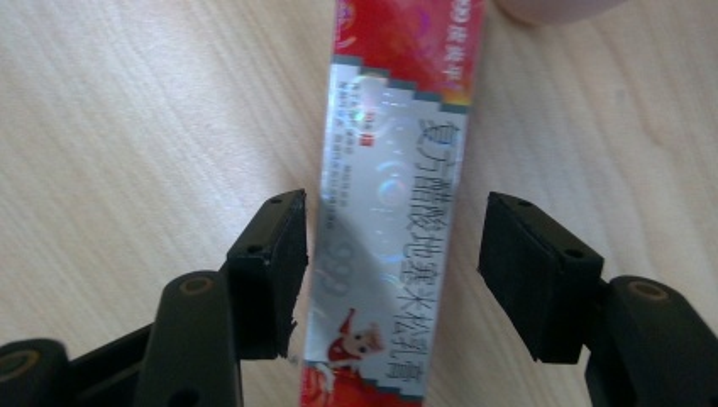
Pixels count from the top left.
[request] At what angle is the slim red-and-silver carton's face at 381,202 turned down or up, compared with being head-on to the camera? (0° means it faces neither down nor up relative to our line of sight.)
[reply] down by 10°
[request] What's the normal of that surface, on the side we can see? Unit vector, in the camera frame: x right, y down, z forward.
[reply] [0.04, 0.18, -0.98]
